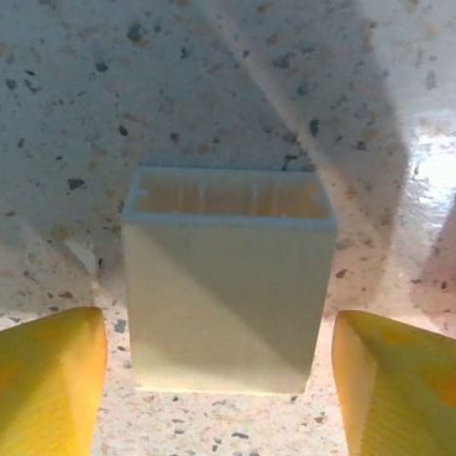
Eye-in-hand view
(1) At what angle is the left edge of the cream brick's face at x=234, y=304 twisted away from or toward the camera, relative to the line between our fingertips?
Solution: 0°
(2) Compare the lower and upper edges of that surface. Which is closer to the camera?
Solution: the upper edge
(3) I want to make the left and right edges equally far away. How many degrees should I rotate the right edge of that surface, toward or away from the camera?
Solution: turn it toward the camera by 2°
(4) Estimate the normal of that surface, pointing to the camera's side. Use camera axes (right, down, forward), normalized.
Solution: x=0.02, y=0.56, z=-0.83
